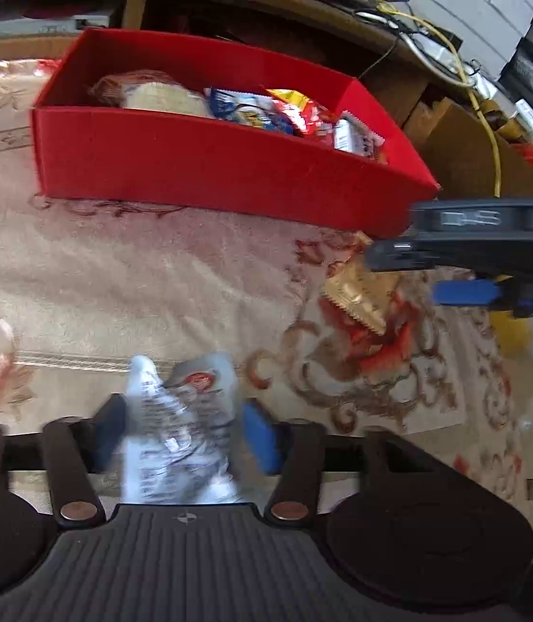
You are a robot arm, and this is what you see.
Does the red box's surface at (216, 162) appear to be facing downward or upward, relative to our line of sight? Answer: downward
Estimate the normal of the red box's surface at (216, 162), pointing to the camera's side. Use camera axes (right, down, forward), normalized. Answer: x=0.14, y=0.87, z=-0.46
